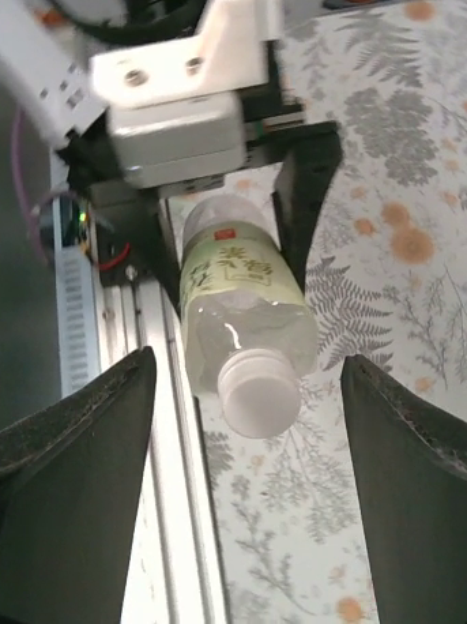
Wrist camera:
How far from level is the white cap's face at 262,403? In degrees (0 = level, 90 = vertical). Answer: 46 deg
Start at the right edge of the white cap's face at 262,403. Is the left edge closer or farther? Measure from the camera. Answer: closer
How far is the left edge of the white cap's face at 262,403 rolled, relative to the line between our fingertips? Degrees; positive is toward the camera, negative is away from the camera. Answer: 7
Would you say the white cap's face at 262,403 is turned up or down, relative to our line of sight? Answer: down
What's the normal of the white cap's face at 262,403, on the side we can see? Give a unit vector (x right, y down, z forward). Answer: [0.08, 0.41, -0.91]
